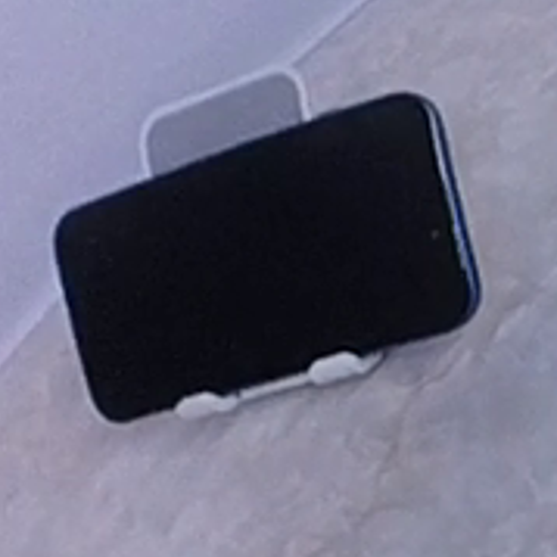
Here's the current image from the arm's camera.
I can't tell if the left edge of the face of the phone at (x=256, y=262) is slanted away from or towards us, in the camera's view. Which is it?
away
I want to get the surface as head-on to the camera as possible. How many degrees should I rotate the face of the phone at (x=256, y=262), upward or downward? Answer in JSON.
{"turn": "up", "degrees": 6}
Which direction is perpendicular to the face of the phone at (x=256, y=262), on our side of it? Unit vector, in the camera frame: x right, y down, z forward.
[-0.46, 0.11, -0.88]
